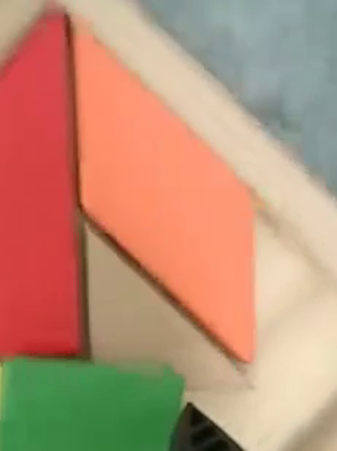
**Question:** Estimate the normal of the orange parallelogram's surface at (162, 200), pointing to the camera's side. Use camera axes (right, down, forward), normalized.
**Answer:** x=0.20, y=-0.08, z=-0.98

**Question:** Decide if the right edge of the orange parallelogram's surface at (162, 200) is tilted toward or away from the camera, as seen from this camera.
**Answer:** Away

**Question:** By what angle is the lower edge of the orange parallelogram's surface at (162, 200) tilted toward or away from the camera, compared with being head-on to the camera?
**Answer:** Toward by 7°

